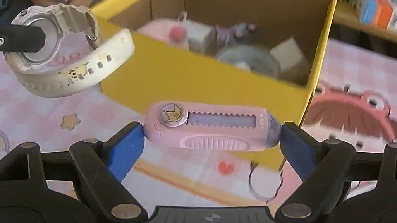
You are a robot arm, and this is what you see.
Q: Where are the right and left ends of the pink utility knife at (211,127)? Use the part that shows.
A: (279,131) and (143,121)
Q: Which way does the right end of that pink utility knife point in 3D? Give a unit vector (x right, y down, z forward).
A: [1.00, 0.08, -0.04]
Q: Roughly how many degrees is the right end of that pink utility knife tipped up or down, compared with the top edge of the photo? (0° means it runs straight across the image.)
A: 4° down
